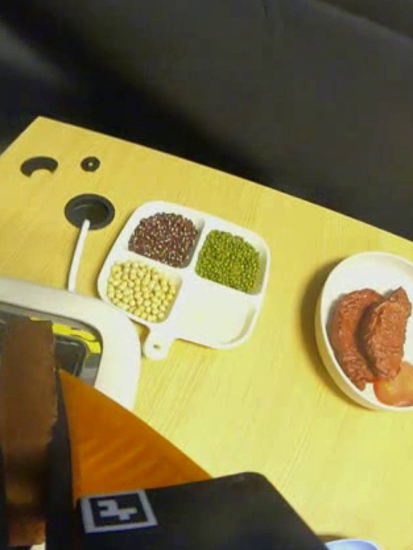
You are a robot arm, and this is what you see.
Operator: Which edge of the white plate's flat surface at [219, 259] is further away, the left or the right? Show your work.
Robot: Normal (right, down, forward): (0.28, -0.49, -0.83)
Result: right
